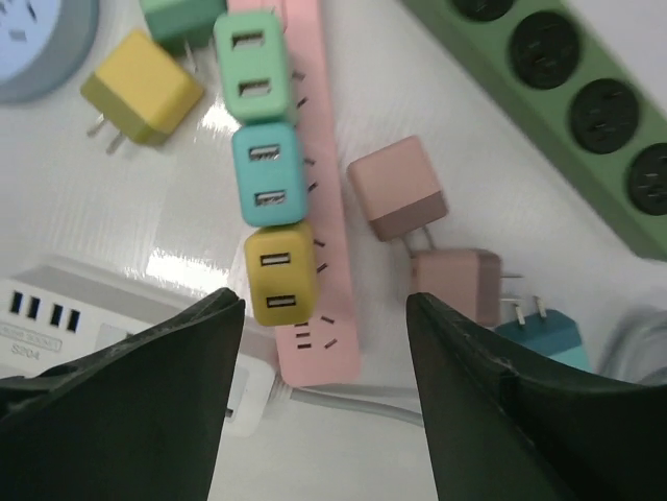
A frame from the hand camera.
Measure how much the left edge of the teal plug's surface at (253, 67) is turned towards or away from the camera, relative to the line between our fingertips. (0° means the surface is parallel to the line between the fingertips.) 1 degree away
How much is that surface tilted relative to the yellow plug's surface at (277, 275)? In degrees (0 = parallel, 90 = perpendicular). 2 degrees
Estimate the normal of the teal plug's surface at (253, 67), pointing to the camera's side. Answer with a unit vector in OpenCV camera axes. (-0.01, 0.12, -0.99)
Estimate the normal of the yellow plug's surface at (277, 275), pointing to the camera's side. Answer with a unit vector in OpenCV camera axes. (-0.04, 0.16, -0.99)
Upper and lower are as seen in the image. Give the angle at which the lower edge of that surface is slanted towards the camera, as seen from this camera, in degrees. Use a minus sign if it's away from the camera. -13
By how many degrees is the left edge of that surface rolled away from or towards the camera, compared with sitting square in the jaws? 2 degrees away
